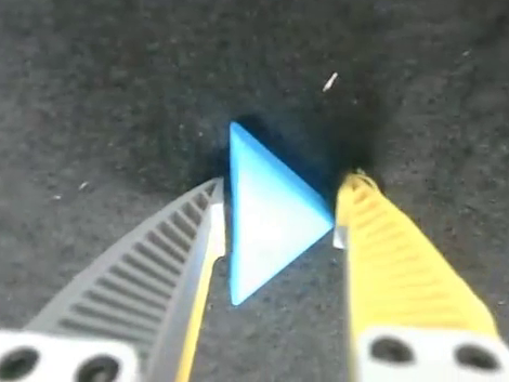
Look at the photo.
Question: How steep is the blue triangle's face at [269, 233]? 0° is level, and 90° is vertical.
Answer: 6 deg.

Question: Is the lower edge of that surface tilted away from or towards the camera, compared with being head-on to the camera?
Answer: Away from the camera.

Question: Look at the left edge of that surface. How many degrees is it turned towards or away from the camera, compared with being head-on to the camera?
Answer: Towards the camera by 7 deg.

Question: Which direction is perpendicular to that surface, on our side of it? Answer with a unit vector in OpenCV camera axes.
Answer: [0.07, 0.49, -0.87]

